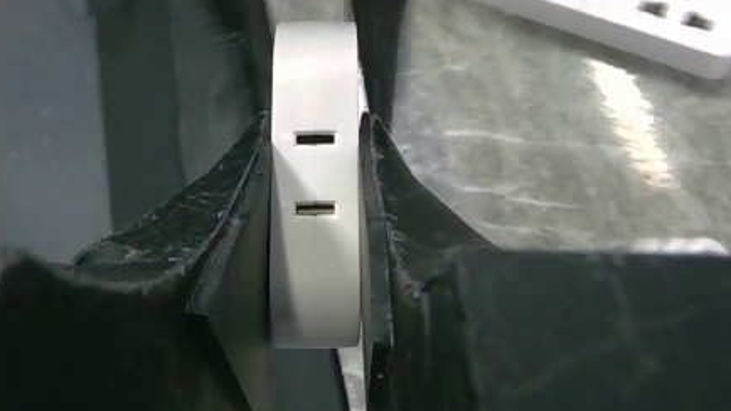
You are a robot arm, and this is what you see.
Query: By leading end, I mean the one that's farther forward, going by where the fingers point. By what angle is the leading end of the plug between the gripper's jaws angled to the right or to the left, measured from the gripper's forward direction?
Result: left by 1 degree
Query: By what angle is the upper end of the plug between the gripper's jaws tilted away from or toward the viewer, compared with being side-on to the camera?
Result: away by 4 degrees
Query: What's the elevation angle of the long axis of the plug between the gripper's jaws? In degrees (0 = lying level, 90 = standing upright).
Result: 7 degrees
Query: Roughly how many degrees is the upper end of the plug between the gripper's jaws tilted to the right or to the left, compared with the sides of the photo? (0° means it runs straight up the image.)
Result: 0 degrees
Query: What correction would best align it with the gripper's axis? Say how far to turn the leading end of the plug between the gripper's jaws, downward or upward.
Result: turn it down by 25 degrees
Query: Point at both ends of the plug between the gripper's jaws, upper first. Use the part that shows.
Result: [316, 22] and [315, 348]
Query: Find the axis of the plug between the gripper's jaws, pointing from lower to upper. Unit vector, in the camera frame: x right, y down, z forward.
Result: x=-0.01, y=-1.00, z=0.03
